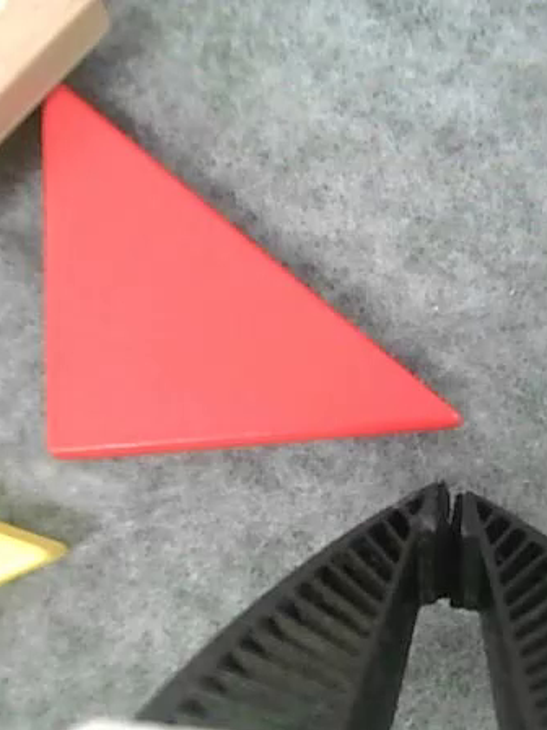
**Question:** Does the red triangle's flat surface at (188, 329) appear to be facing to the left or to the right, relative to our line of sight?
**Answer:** To the left

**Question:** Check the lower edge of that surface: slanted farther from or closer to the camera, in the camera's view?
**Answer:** Closer to the camera

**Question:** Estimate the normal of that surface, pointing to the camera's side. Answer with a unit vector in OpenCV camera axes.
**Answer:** x=-0.18, y=-0.14, z=-0.97

